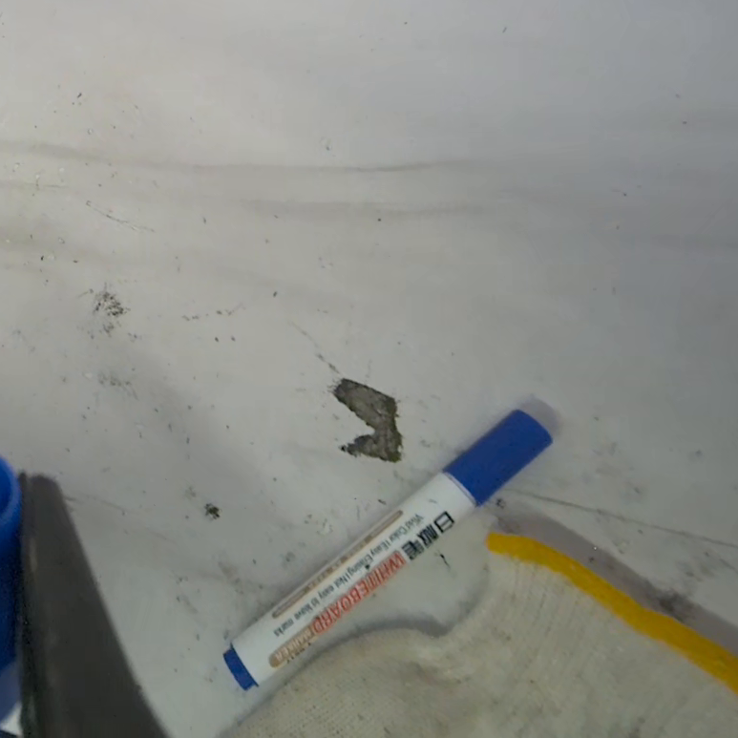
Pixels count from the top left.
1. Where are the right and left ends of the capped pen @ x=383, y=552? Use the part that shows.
x=540, y=420 and x=233, y=678
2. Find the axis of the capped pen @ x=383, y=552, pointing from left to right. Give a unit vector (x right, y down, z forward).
x=0.72, y=-0.66, z=0.21
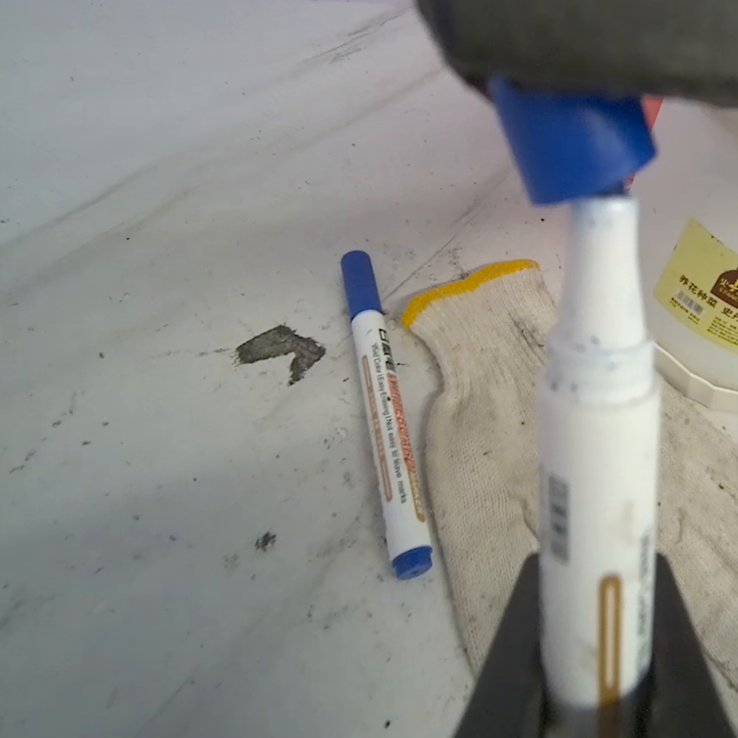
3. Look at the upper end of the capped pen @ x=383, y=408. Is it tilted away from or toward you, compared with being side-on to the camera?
Away from me
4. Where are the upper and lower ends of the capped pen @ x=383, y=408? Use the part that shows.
x=354, y=251 and x=414, y=577
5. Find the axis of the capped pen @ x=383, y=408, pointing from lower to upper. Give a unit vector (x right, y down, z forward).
x=-0.17, y=-0.83, z=0.54
